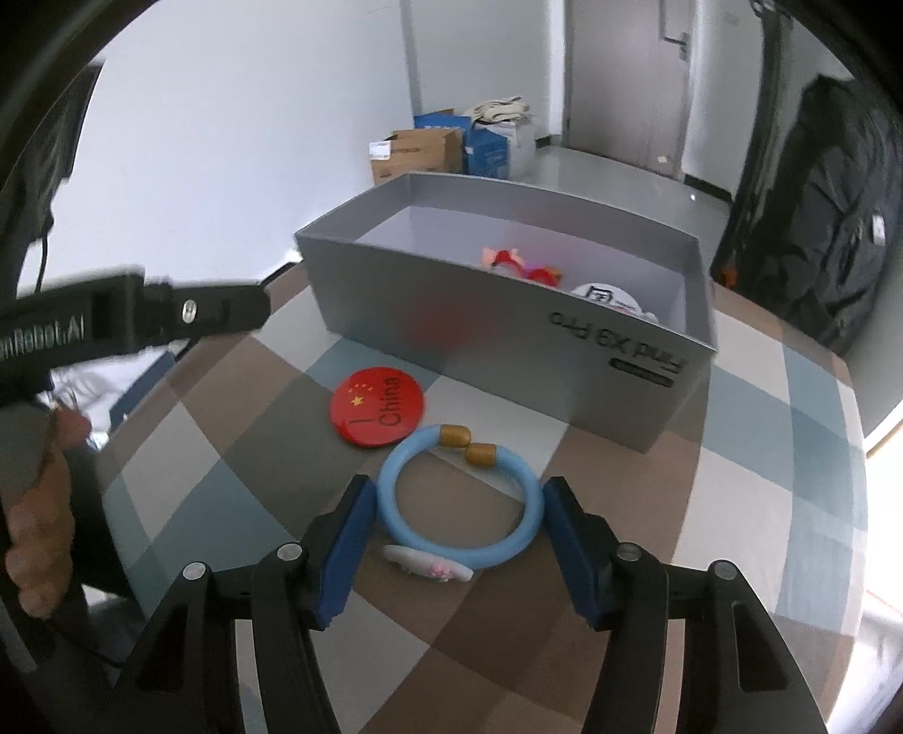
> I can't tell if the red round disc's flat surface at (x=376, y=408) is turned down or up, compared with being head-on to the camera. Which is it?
Up.
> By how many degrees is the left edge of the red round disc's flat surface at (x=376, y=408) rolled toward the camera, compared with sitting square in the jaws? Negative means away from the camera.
2
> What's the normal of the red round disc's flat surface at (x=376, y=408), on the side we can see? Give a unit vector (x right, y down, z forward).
[0.01, -0.65, -0.76]
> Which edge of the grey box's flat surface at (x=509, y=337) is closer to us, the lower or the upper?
Upper.
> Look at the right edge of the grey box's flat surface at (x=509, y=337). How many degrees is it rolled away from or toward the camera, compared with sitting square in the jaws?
Toward by 28 deg.
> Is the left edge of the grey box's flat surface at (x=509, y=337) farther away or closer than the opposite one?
Farther away.
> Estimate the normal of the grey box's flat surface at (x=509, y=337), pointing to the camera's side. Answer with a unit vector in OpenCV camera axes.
[-0.49, 0.66, -0.57]
